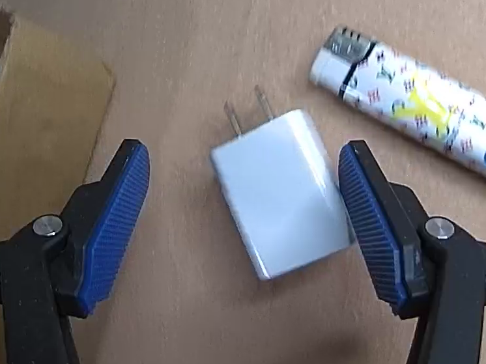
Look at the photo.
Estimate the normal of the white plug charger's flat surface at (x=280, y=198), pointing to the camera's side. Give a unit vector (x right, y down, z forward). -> [-0.29, 0.01, -0.96]
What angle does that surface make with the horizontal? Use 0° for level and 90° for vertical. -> 6°.
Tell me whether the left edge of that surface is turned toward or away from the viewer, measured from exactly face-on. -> Away.
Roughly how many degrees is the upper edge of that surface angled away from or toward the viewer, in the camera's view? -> 3° toward.
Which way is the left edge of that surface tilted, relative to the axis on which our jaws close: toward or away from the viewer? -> Away.
